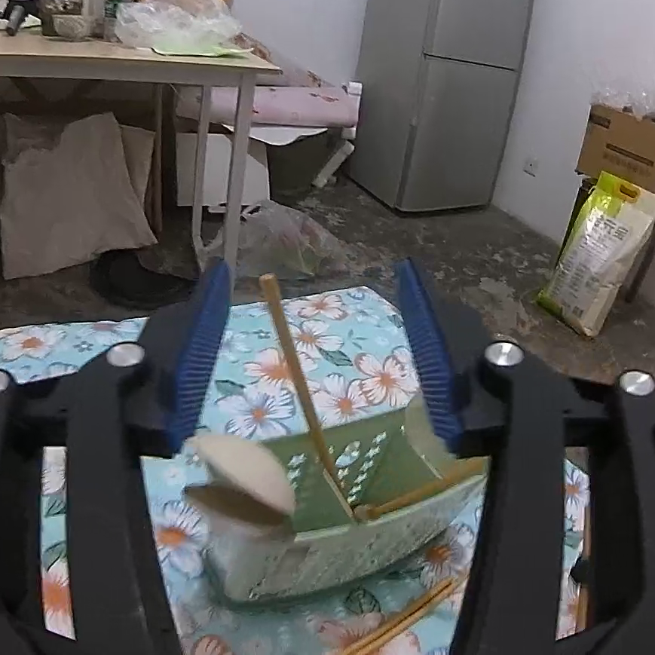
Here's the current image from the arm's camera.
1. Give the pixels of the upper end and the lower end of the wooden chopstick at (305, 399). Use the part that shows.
(265, 274) and (349, 520)
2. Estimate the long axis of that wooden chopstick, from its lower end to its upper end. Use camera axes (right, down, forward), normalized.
(-0.25, -0.89, -0.39)
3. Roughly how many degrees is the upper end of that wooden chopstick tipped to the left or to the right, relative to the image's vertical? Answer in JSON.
{"direction": "left", "degrees": 19}
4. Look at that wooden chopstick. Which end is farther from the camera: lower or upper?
The lower end
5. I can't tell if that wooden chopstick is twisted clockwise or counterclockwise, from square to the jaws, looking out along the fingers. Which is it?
CCW
